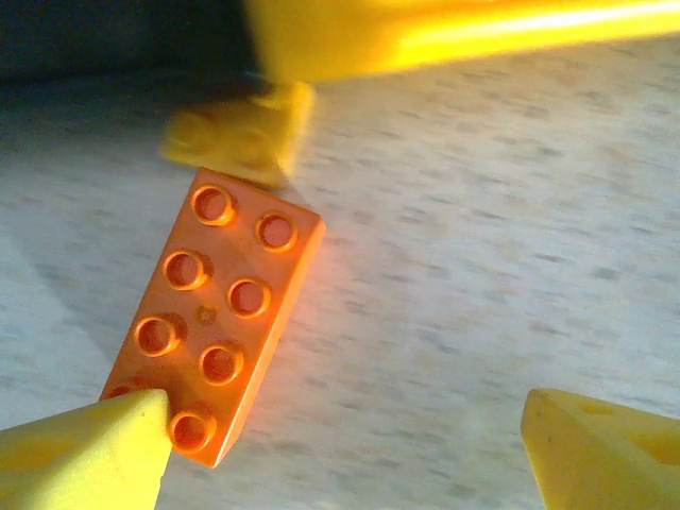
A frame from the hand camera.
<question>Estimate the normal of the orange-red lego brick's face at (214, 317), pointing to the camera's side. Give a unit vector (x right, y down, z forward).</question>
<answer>[-0.03, -0.08, -1.00]</answer>
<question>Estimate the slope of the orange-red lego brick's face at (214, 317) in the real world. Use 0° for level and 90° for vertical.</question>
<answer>1°.</answer>
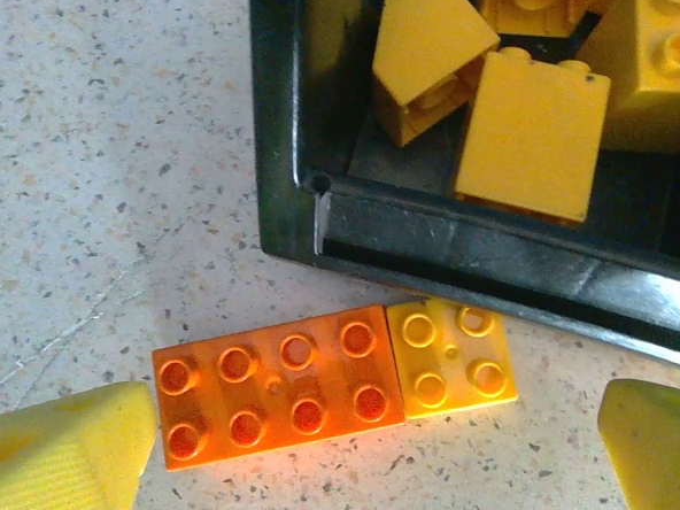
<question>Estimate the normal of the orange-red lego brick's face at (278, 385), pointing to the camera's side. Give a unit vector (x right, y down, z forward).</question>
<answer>[-0.10, -0.15, -0.98]</answer>
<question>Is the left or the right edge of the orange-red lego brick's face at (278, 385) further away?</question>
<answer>Left.</answer>
